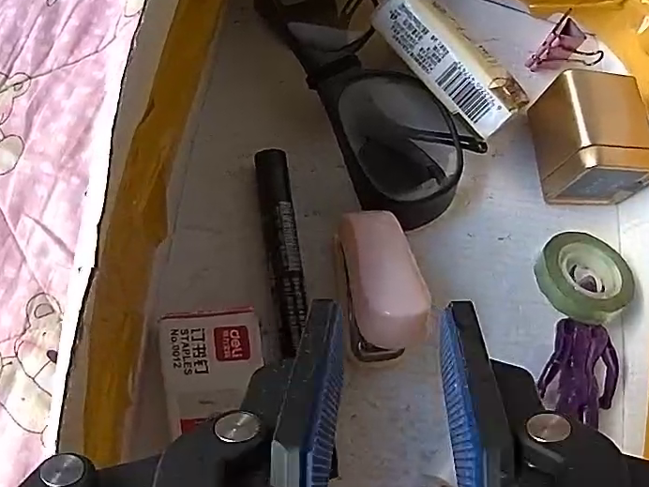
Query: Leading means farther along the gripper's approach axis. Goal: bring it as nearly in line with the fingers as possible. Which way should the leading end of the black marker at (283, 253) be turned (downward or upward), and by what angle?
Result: Turn it 53° down
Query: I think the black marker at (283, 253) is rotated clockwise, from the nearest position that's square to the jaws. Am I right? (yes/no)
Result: No
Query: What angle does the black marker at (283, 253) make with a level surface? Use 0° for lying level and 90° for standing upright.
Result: 0°
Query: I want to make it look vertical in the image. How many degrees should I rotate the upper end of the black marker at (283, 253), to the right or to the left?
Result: Turn it 8° right
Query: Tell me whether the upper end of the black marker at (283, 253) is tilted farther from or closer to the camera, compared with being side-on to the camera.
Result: Farther
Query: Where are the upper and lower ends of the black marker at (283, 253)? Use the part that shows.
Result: (269, 149) and (299, 356)
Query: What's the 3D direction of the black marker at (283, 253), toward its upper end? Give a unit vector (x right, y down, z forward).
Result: x=-0.16, y=-0.95, z=0.25
